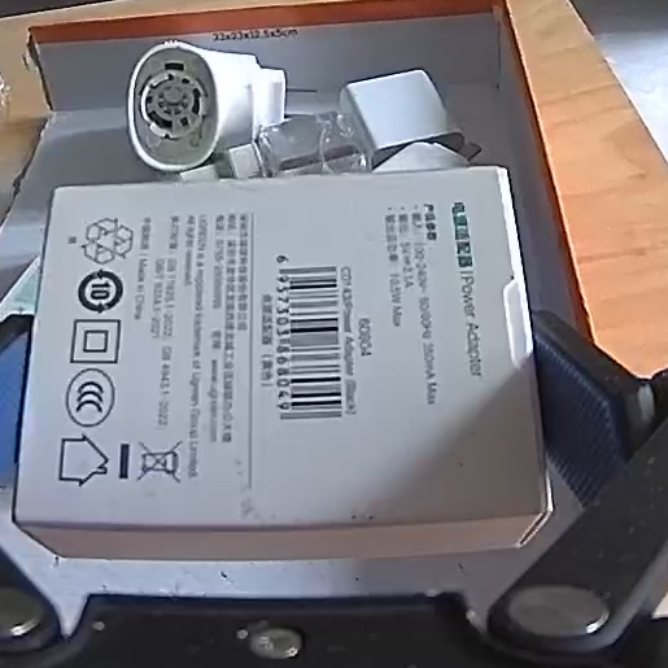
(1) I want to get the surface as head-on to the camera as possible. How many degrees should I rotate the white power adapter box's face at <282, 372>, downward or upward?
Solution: turn it 24 deg downward
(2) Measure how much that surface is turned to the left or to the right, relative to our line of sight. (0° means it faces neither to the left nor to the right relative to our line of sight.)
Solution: 3 deg to the left
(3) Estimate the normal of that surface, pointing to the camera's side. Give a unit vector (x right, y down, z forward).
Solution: x=-0.01, y=-0.44, z=-0.90
